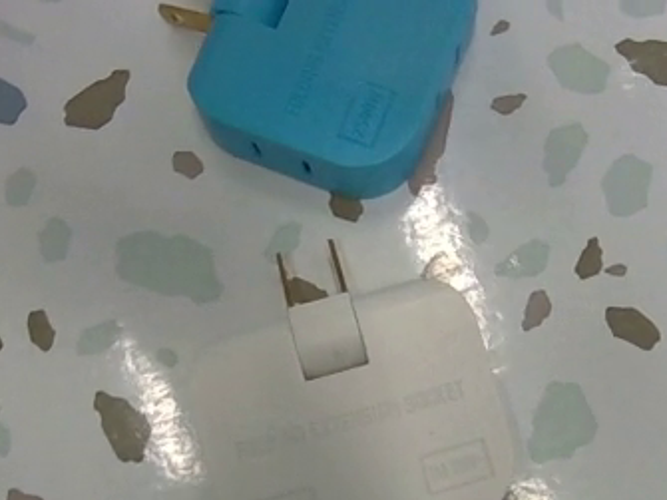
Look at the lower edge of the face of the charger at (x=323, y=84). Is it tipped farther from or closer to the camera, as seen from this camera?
closer
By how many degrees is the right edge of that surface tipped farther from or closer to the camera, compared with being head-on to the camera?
7 deg closer
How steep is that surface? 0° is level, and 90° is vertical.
1 deg
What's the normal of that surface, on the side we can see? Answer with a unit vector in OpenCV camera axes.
(-0.09, -0.37, -0.92)
